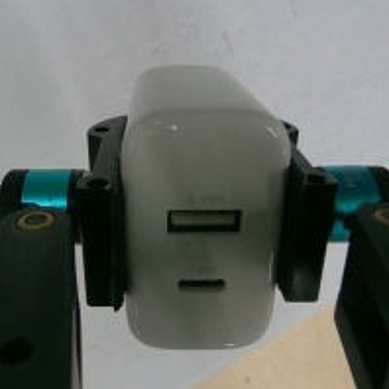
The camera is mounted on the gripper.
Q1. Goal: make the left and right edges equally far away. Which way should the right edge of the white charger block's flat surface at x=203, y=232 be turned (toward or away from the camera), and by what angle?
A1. Turn it 7 degrees toward the camera

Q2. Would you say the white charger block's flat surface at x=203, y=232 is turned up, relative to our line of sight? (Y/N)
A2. N

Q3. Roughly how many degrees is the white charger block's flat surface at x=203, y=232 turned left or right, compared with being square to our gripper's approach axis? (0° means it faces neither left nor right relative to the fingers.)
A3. 1 degree left

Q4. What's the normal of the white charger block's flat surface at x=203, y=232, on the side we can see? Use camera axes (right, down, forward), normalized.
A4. [0.10, 0.37, -0.92]

